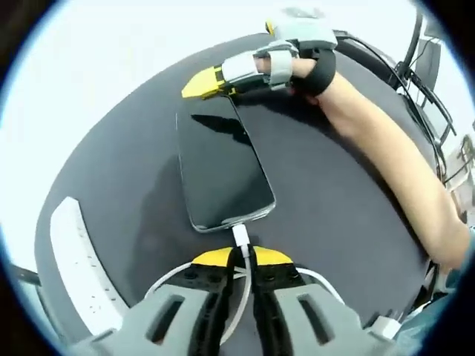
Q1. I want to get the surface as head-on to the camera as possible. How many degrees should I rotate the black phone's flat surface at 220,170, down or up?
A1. Turn it down by 29°.

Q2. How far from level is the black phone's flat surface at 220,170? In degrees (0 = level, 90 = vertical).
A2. 2°.

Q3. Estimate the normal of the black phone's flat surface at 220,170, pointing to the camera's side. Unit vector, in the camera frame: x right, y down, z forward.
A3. x=-0.10, y=-0.43, z=-0.90

